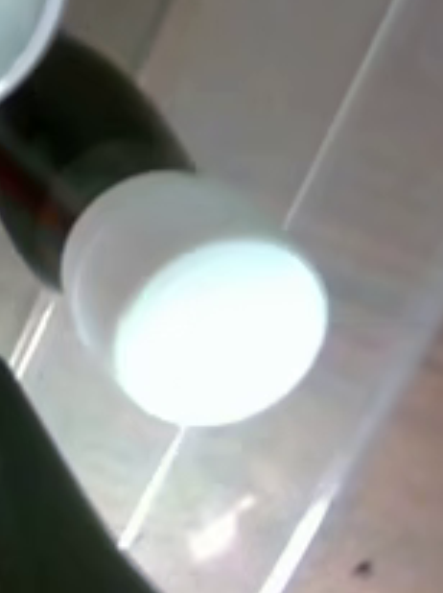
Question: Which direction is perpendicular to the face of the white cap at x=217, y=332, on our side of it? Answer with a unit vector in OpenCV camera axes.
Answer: (0.38, 0.41, -0.83)

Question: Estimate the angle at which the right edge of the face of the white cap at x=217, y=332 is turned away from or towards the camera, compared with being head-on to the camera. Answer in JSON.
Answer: {"direction": "away", "degrees": 24}

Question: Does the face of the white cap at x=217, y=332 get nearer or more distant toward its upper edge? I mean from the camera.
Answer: nearer

